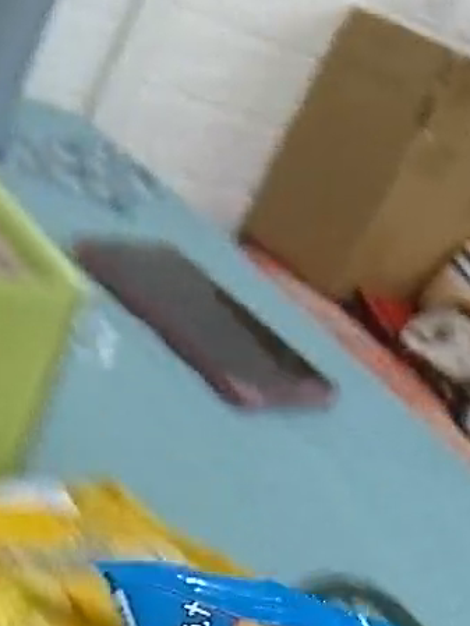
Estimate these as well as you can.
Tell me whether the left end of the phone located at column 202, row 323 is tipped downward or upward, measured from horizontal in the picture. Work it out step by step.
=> Ends: left column 88, row 230; right column 316, row 416
Result: up
